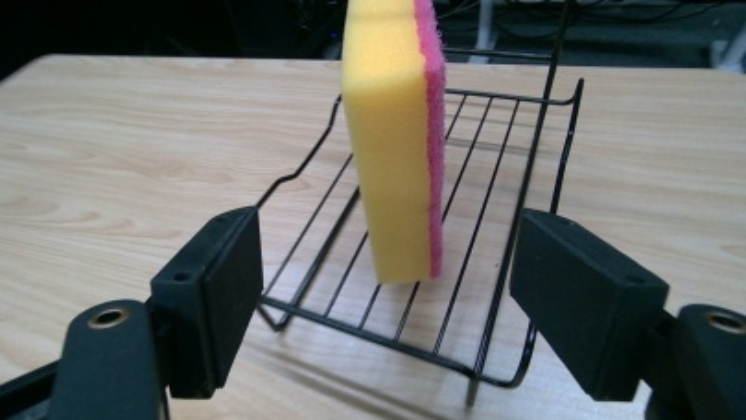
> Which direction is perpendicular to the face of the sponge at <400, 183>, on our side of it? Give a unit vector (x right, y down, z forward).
x=-0.02, y=0.74, z=-0.68
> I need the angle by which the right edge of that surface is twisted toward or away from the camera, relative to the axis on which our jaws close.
toward by 3 deg
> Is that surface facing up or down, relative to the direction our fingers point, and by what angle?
down by 31 deg
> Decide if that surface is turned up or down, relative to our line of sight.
down
